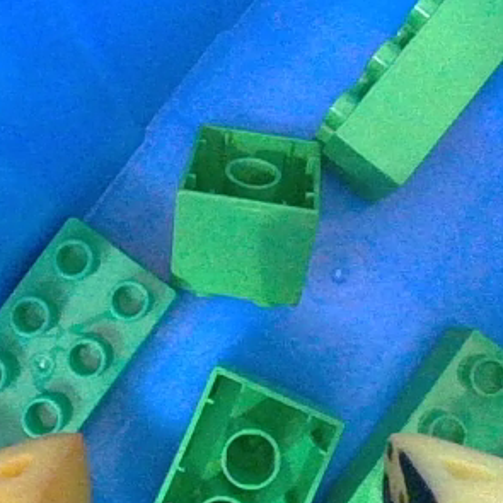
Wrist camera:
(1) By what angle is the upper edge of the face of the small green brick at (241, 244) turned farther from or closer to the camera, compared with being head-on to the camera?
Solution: 26 degrees closer to the camera
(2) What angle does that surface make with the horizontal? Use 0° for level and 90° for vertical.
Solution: 31 degrees
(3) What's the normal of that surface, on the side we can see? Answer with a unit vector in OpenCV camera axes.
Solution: x=-0.11, y=0.45, z=-0.89
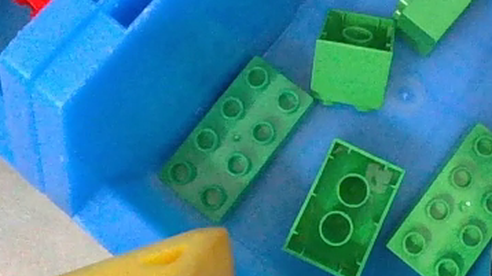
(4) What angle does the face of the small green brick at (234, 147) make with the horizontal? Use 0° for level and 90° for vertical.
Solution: 1 degree
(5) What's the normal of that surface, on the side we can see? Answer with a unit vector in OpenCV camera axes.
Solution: x=-0.15, y=-0.08, z=-0.99
